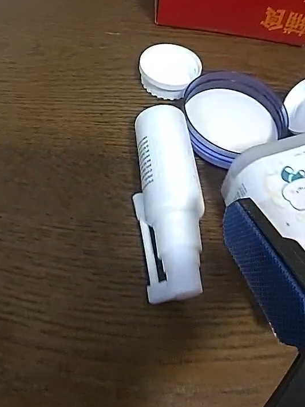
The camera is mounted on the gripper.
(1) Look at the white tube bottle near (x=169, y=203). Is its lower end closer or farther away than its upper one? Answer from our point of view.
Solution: Closer
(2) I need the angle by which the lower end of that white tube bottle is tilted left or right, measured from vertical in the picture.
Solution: 6° right
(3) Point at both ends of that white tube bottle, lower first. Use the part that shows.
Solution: (x=176, y=302) and (x=157, y=104)
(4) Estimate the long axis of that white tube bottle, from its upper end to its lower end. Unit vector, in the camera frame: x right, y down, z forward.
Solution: x=0.09, y=0.95, z=-0.29
